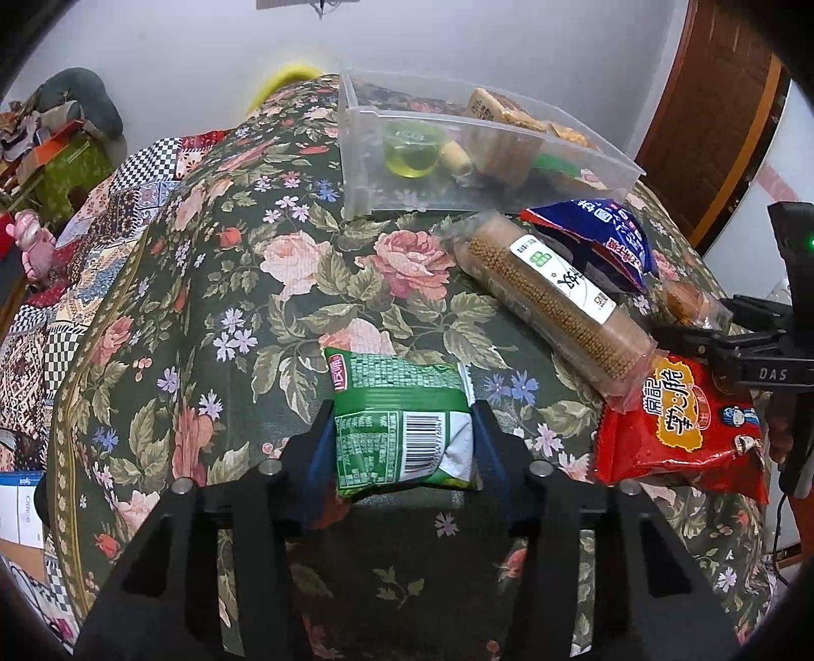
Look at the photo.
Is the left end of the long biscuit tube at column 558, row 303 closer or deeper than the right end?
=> Deeper.
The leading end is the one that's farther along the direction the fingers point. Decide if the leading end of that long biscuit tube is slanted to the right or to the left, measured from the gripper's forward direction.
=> Left.
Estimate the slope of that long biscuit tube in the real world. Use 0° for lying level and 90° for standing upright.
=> 3 deg.
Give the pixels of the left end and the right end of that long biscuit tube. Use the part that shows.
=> column 459, row 222 and column 646, row 393
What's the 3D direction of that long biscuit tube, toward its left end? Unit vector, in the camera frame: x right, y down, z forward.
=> [-0.62, -0.67, 0.41]
